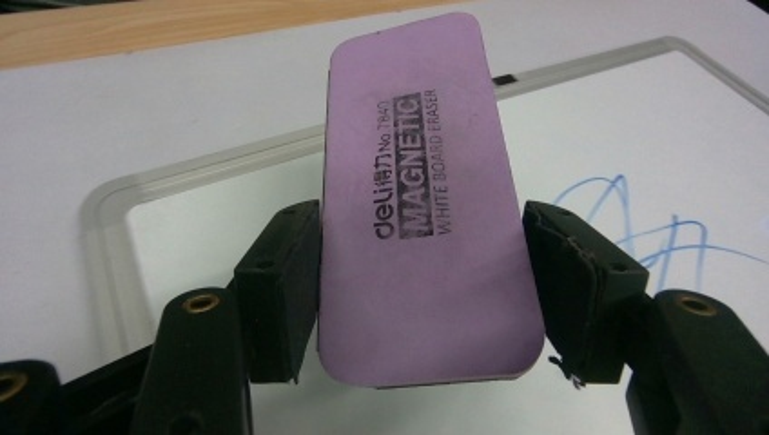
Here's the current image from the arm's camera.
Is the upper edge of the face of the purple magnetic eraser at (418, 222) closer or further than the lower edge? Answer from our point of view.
Further.

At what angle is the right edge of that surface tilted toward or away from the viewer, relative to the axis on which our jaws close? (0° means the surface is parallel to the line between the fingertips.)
11 degrees toward.

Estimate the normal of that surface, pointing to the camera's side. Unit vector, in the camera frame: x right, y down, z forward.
(-0.19, -0.41, -0.89)

